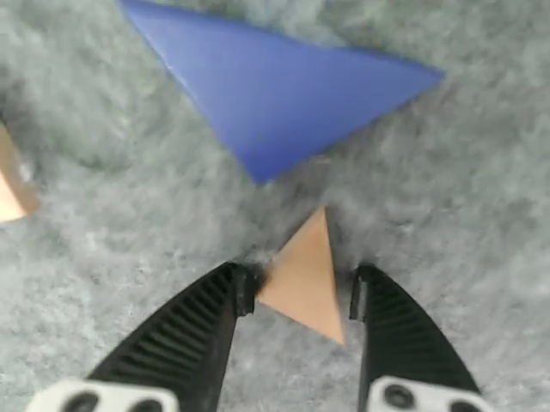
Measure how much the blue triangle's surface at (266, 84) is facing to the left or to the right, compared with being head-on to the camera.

6 degrees left

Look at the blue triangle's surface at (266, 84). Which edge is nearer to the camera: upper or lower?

Upper

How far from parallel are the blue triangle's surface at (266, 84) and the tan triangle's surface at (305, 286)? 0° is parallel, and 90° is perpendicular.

6 degrees

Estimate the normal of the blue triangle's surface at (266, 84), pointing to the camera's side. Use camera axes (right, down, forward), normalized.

x=-0.07, y=0.47, z=-0.88

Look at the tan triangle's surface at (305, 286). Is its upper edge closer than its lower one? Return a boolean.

True

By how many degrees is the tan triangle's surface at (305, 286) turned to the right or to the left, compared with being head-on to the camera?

8 degrees left

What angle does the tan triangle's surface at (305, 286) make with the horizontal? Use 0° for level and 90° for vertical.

4 degrees

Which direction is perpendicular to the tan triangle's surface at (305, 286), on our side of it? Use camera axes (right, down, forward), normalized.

x=-0.16, y=0.50, z=-0.85

